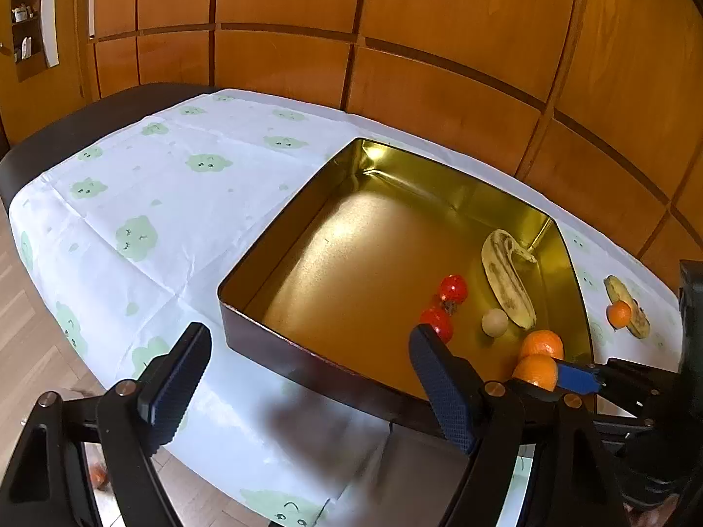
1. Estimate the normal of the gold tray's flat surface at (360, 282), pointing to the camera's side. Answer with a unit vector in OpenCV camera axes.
x=0.22, y=-0.66, z=-0.72
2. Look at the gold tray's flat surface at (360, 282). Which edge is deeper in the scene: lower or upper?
The upper edge
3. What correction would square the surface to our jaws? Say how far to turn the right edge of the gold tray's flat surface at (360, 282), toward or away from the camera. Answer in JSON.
{"turn": "toward", "degrees": 6}
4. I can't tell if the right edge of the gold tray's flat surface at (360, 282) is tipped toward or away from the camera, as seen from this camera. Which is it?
Away
